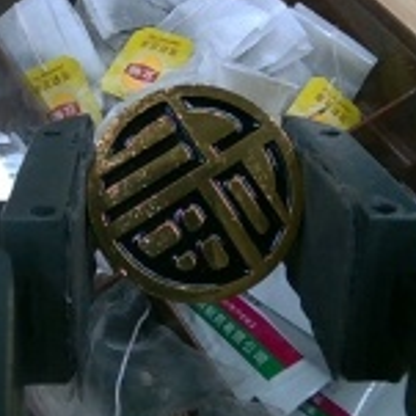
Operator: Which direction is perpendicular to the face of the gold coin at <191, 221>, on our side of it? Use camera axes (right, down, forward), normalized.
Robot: [0.06, -0.24, -0.97]
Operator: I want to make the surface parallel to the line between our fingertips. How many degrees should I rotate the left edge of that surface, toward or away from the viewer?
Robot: Turn it toward the viewer by 3 degrees.
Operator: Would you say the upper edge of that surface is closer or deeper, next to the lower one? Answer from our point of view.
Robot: Deeper.
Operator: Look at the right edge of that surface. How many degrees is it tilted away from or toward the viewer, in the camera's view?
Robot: Away by 2 degrees.
